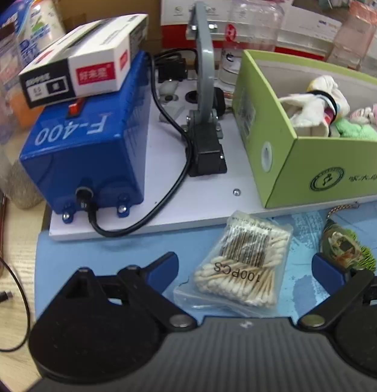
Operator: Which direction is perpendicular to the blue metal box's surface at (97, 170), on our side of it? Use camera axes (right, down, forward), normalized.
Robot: [0.13, 0.80, -0.58]
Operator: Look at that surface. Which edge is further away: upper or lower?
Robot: The lower edge
